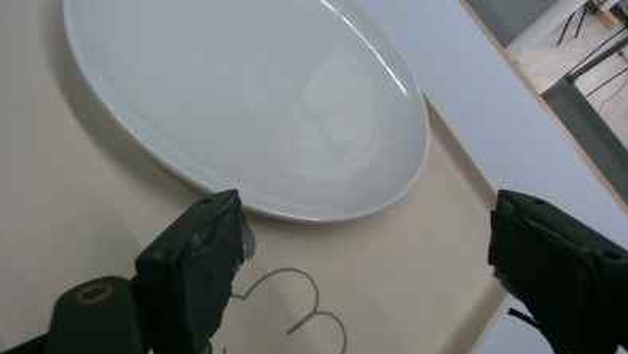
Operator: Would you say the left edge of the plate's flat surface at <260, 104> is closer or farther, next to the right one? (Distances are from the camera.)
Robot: Closer.
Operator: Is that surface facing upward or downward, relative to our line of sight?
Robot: Up.
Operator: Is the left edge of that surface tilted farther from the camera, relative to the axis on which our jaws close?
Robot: Nope.
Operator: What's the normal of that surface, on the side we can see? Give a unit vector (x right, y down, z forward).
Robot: [0.44, -0.47, -0.77]
